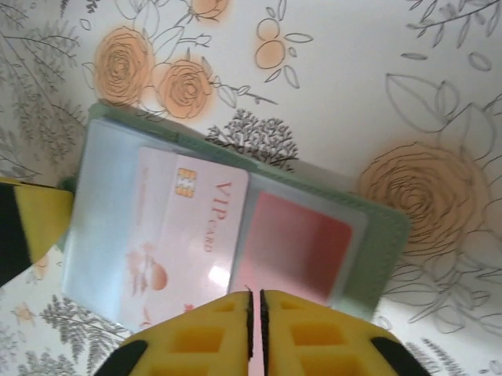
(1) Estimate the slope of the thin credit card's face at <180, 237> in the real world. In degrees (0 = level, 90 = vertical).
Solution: 3°
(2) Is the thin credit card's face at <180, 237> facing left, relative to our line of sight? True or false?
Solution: true
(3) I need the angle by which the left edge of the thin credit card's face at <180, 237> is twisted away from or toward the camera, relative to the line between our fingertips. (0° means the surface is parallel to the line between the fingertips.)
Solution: 21° away
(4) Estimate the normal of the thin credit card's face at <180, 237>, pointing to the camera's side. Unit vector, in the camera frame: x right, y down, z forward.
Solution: [-0.36, 0.07, -0.93]
